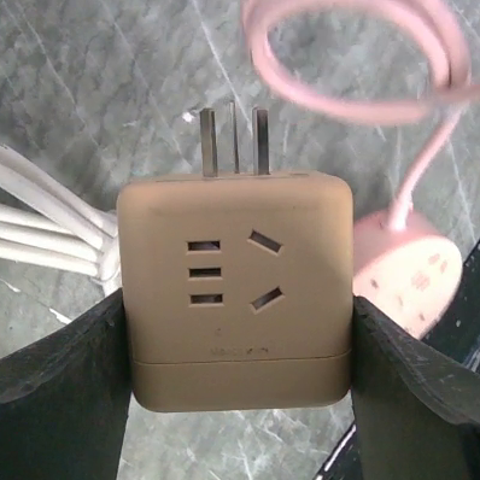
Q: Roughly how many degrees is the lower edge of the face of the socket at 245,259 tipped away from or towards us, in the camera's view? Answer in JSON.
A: {"direction": "away", "degrees": 11}
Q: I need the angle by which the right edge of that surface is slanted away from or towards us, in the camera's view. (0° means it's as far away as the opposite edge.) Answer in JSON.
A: {"direction": "none", "degrees": 0}
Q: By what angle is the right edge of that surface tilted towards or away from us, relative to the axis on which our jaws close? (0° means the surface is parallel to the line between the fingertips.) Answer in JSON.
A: {"direction": "away", "degrees": 3}
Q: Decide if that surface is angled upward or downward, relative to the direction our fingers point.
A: up
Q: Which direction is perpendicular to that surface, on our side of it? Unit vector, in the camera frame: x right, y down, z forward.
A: [-0.01, 0.15, -0.99]
